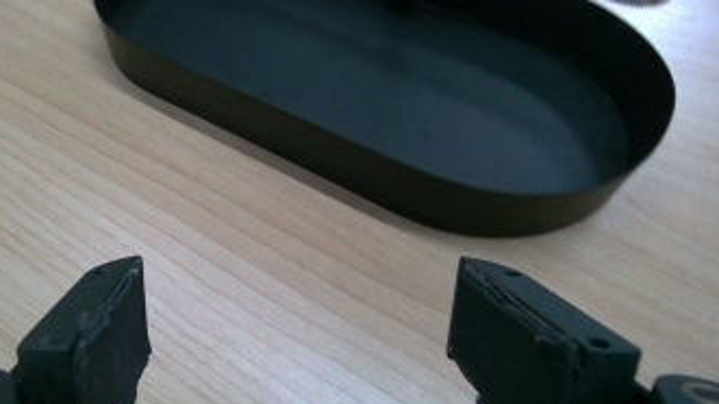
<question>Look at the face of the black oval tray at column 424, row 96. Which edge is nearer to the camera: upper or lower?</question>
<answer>The lower edge</answer>
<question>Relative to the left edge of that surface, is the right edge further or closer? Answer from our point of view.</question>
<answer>Further</answer>
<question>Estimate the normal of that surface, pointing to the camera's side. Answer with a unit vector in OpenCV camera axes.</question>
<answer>[0.14, -0.61, -0.78]</answer>
